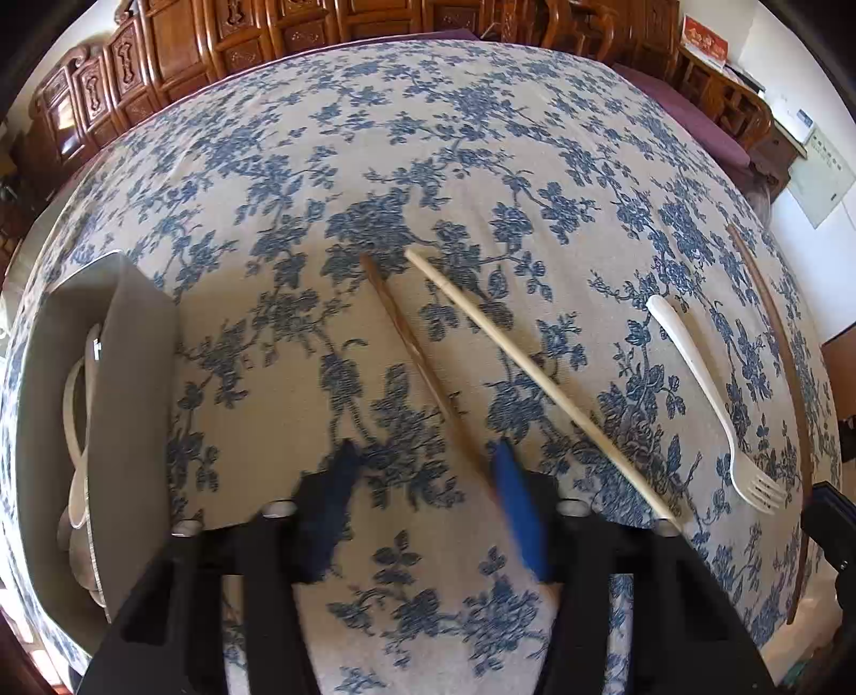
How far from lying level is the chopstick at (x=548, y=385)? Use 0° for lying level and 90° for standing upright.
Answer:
1 degree
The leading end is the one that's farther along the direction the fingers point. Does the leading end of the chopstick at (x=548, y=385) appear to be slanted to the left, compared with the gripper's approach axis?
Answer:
yes
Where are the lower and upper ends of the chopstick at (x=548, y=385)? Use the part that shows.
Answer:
(x=677, y=529) and (x=404, y=251)
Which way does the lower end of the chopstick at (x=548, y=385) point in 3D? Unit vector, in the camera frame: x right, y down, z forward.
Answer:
x=0.67, y=0.68, z=-0.31
